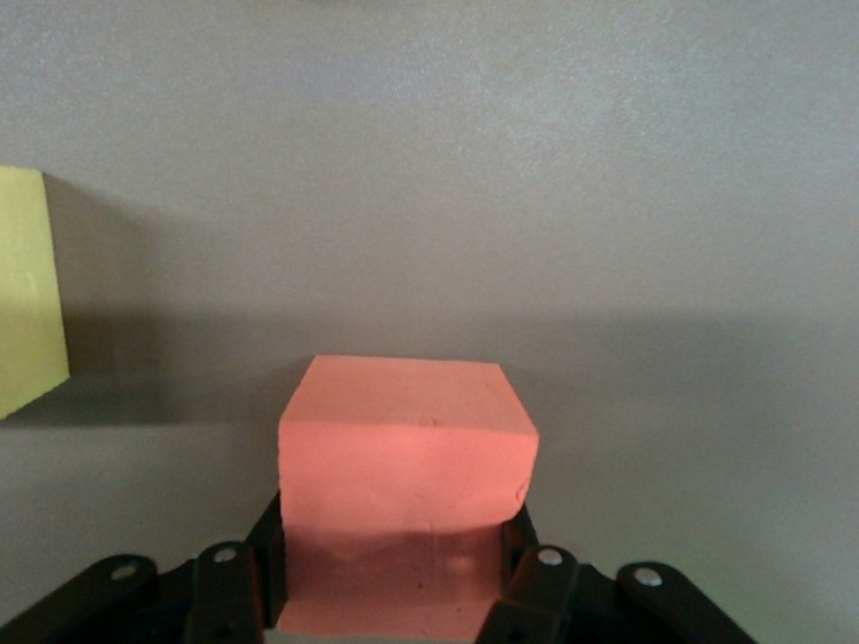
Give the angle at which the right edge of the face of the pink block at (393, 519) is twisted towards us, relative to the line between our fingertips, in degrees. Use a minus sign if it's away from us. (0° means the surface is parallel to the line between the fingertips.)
-5
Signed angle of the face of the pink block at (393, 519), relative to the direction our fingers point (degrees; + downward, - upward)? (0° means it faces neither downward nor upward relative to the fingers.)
9
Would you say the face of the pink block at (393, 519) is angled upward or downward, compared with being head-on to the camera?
down
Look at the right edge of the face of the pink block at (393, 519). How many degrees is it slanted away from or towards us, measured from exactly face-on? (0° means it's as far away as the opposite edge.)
away by 1 degree
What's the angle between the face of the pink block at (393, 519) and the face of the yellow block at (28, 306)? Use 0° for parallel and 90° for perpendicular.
88 degrees
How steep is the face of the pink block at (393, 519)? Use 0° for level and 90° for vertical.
6 degrees
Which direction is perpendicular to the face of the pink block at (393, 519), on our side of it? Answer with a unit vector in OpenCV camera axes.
(0.07, 0.23, -0.97)
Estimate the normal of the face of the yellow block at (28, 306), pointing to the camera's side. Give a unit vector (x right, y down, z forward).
(0.99, -0.01, 0.10)
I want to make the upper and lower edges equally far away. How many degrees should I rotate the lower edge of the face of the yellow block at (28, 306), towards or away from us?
turn it away from us by 2 degrees
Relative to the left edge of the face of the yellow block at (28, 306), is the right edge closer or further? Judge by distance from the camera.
further
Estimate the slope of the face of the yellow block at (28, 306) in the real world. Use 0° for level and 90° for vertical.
87 degrees
